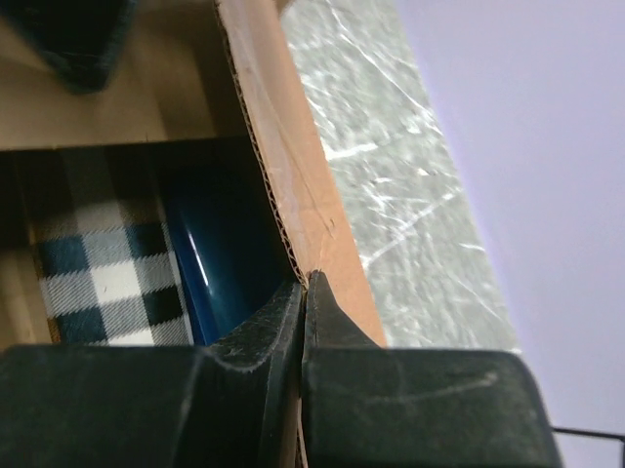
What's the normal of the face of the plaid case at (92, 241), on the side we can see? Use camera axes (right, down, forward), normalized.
(0.55, -0.13, -0.83)

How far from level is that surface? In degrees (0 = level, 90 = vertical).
10 degrees.

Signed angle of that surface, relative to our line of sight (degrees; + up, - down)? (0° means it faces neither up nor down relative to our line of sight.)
6

